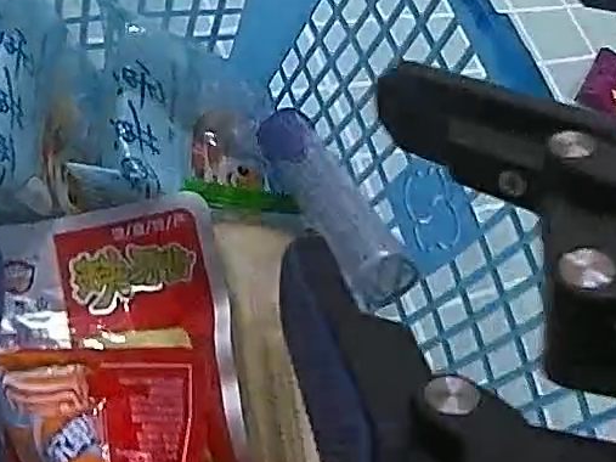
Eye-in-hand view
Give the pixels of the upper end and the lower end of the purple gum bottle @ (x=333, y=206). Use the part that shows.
(x=268, y=114) and (x=397, y=298)
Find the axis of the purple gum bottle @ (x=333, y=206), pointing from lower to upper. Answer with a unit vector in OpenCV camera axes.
x=-0.49, y=-0.74, z=0.45
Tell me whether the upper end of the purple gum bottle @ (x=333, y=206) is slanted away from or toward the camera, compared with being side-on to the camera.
Away from the camera.
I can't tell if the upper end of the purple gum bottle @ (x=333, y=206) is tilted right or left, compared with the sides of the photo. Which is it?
Left.
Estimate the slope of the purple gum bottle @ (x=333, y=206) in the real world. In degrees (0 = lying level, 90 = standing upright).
14 degrees.
